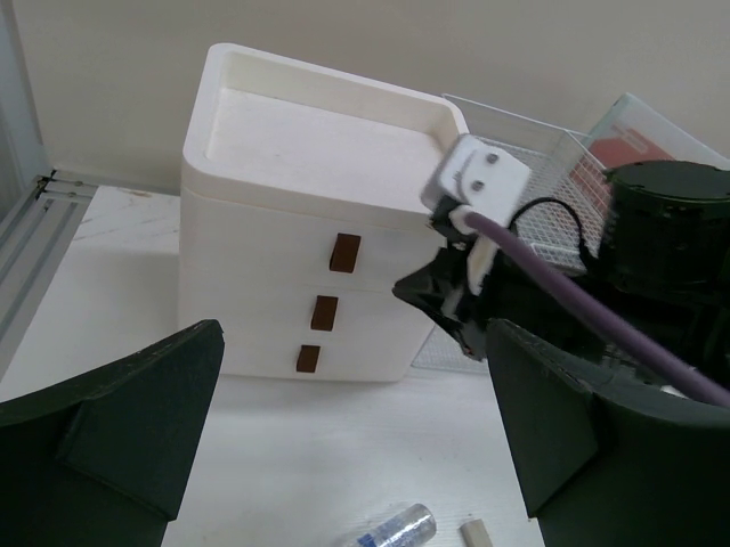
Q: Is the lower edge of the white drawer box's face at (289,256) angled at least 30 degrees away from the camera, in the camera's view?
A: Yep
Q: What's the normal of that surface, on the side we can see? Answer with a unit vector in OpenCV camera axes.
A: [0.13, 0.69, -0.71]
